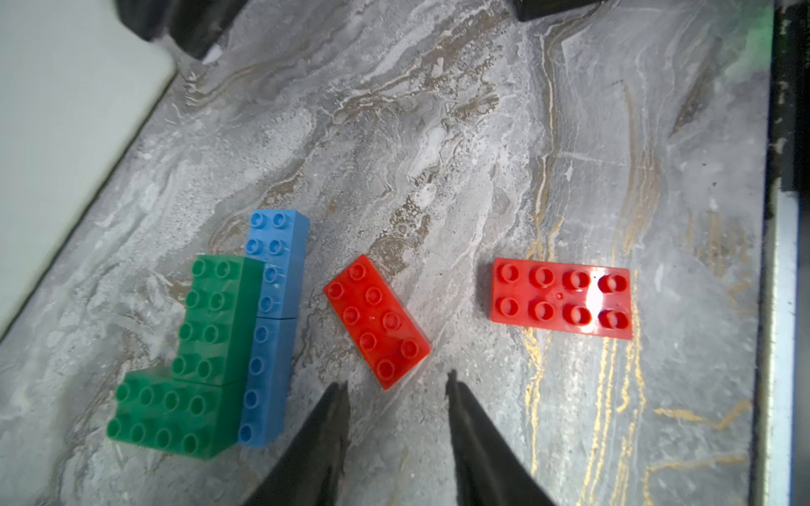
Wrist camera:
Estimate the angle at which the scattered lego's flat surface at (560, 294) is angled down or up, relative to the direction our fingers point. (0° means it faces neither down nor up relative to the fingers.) Up by 39°.
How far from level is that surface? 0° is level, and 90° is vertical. 2°.
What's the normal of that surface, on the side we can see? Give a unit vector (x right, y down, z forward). (-0.14, -0.16, -0.98)
